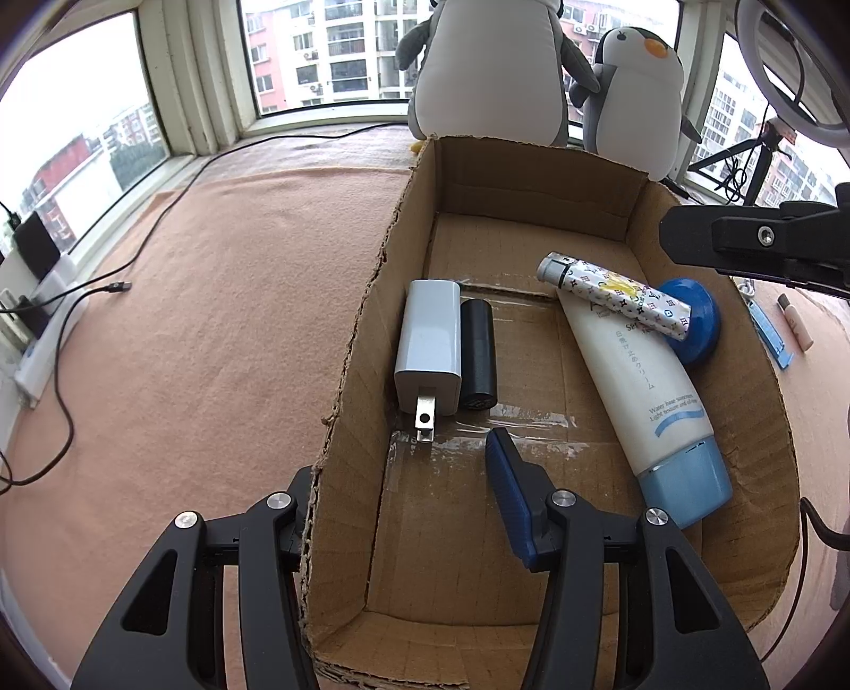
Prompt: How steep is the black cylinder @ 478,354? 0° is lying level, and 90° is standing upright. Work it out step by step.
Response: Ends: upper 475,299; lower 480,409
Axis, lower to upper (right, down, forward): [0.06, -0.80, 0.59]
Up: [-0.01, -0.57, -0.82]
Result: 2°

